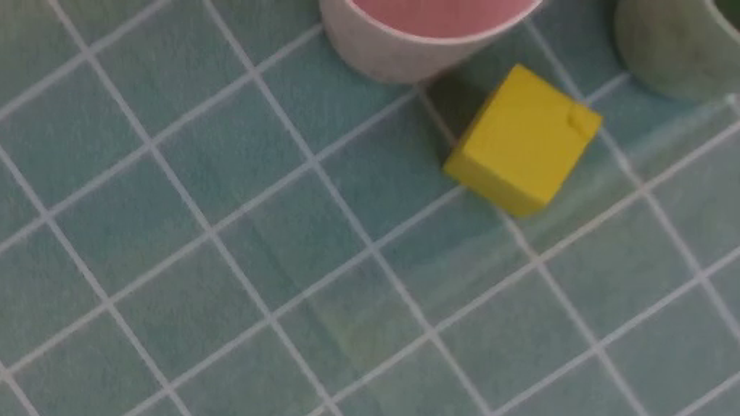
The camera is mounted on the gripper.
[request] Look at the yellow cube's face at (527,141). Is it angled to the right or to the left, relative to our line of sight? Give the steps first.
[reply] Normal (right, down, forward): (0.08, -0.15, -0.99)
Result: right
